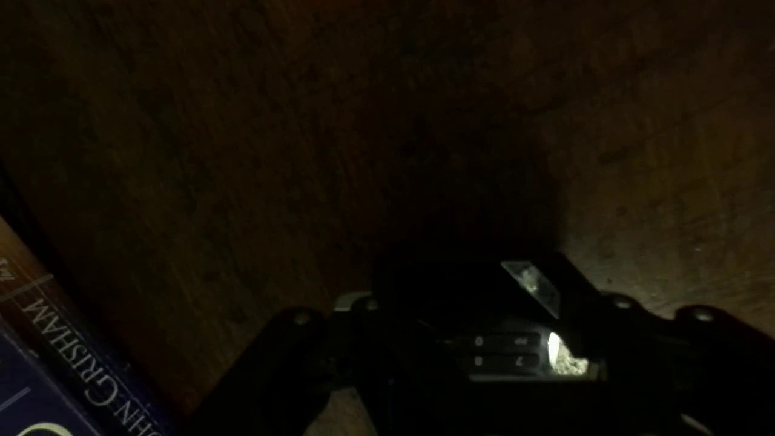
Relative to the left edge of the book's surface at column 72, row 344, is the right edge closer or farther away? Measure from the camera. farther away
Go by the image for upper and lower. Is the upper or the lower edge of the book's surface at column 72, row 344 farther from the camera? the upper edge
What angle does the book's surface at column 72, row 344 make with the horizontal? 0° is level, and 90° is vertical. 77 degrees
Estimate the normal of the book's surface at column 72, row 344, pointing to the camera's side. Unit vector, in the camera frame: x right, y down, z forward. x=0.80, y=-0.49, z=-0.33
